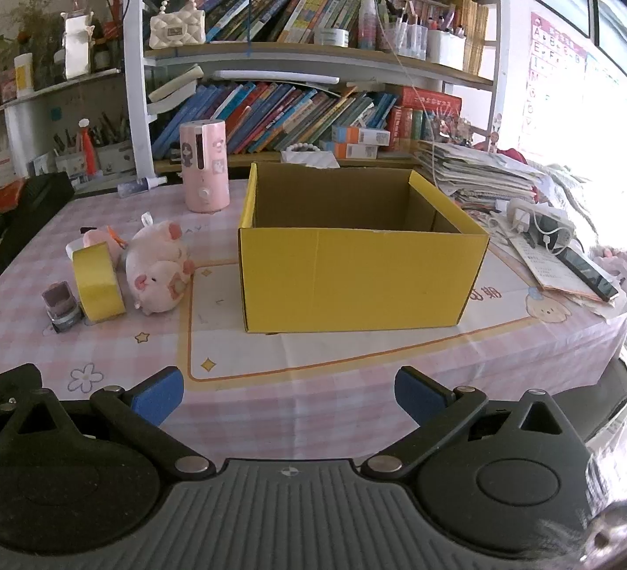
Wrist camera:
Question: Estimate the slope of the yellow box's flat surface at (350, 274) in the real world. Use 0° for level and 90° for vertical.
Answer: 90°

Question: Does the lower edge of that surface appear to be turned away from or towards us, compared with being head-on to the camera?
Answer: away

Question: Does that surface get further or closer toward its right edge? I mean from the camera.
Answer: further

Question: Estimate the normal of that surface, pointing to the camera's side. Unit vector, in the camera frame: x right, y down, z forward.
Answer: x=0.11, y=0.59, z=-0.80

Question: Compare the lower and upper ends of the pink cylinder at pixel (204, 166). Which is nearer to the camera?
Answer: upper

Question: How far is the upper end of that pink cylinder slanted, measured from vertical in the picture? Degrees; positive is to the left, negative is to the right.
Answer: 3

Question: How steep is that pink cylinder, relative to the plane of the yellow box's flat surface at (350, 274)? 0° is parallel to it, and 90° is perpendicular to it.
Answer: 1°

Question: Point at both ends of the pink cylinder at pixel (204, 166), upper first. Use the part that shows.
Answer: (202, 119) and (207, 212)

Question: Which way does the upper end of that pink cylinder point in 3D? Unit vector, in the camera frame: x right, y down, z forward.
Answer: x=0.09, y=-0.81, z=-0.58

